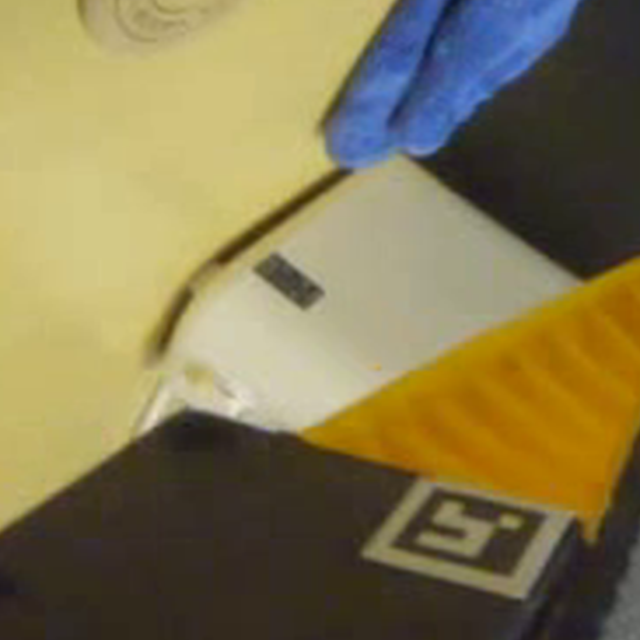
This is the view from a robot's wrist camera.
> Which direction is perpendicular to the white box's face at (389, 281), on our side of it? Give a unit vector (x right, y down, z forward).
(0.36, -0.56, -0.75)
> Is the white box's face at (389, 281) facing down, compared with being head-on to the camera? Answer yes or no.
No
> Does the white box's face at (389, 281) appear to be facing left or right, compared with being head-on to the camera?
Right
